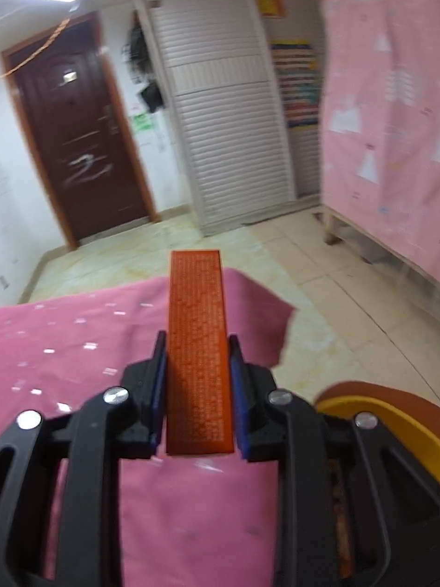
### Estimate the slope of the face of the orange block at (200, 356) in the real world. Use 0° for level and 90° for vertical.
24 degrees

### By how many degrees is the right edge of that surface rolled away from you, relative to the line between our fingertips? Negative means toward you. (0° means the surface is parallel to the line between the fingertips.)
1

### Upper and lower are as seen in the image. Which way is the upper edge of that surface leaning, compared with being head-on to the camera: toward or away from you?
Away

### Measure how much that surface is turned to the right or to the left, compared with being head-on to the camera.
Right by 2 degrees

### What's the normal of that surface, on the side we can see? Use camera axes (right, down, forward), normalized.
[0.08, -0.54, -0.84]

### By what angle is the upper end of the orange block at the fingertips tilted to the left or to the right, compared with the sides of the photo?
0 degrees

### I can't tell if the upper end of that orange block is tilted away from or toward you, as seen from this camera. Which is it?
Away

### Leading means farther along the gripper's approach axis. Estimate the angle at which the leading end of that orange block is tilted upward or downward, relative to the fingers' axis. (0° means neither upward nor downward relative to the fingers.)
Up by 39 degrees

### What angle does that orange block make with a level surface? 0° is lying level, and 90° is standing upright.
20 degrees

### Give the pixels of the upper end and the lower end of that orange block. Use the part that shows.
(196, 250) and (198, 455)

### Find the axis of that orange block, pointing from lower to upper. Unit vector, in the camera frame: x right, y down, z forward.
[-0.05, -0.84, 0.53]

